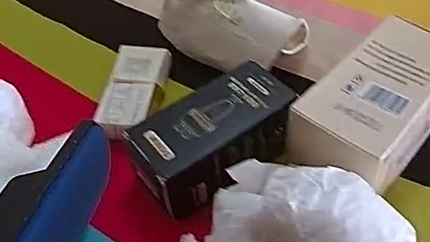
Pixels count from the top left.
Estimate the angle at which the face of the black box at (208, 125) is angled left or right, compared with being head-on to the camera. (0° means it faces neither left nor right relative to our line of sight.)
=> Left by 6 degrees
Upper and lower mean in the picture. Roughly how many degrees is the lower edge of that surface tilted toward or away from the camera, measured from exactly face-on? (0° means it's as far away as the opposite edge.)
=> Toward by 41 degrees
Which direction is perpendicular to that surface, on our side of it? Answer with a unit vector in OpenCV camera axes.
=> x=-0.07, y=-0.66, z=-0.75
